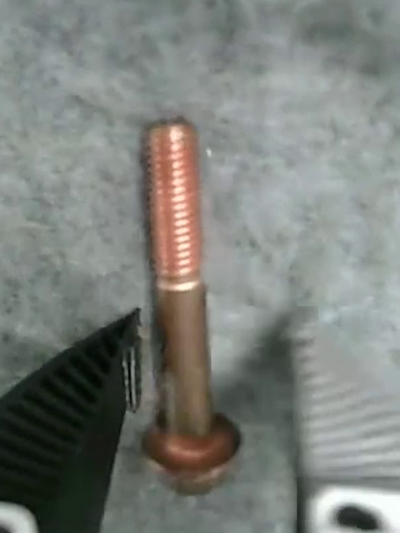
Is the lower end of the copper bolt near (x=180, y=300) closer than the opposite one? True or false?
false
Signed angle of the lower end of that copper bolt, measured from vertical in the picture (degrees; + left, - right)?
-4
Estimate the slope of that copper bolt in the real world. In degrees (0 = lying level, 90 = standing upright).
3°
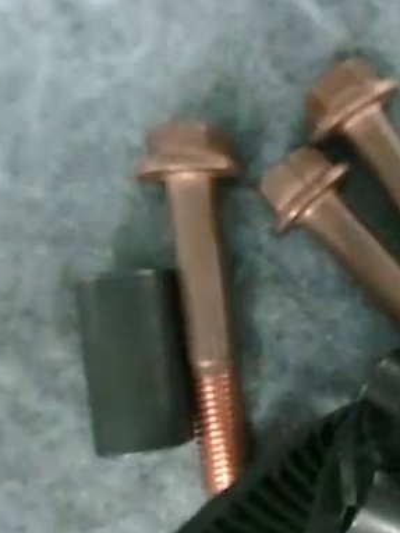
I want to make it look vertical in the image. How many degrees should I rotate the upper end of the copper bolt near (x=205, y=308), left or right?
turn it right by 6°
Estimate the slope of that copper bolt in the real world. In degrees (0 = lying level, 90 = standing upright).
0°
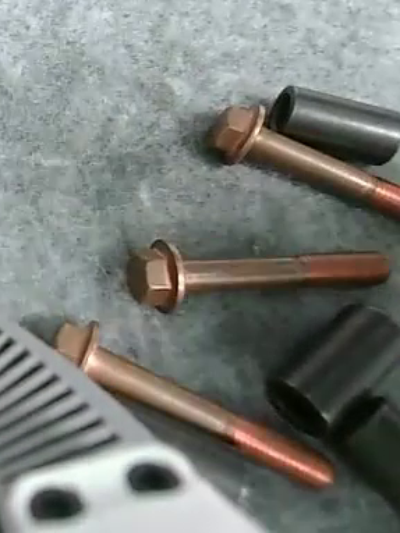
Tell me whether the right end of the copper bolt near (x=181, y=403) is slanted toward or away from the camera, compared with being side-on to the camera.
away from the camera
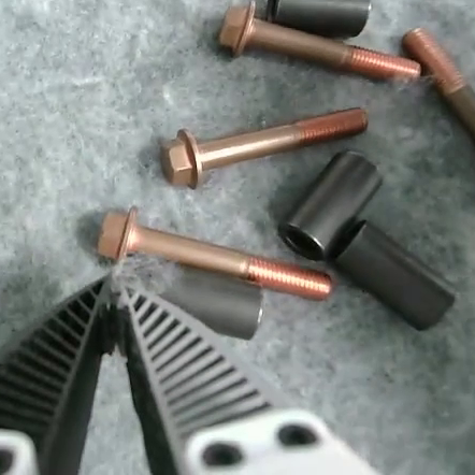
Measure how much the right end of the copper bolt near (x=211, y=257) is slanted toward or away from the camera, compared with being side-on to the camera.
away from the camera by 12°
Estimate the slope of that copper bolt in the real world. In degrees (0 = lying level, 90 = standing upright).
6°
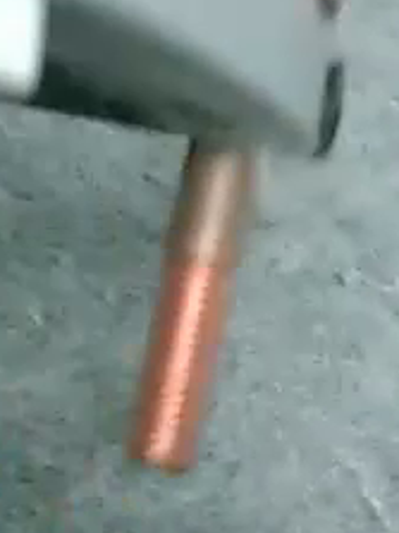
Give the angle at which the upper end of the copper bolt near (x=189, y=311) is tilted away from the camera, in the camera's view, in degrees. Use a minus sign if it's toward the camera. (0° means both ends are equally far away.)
14
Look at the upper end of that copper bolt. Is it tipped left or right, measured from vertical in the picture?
right
